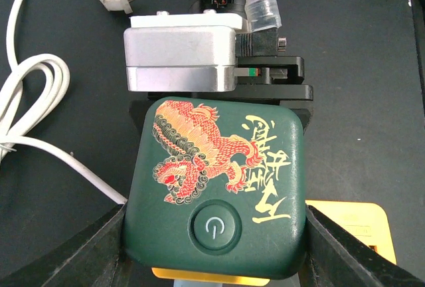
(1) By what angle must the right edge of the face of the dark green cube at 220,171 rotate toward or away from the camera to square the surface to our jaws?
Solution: 0 degrees
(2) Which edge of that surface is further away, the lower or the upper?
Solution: the upper edge
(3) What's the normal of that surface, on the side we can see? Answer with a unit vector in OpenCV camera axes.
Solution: [-0.01, -0.27, -0.96]
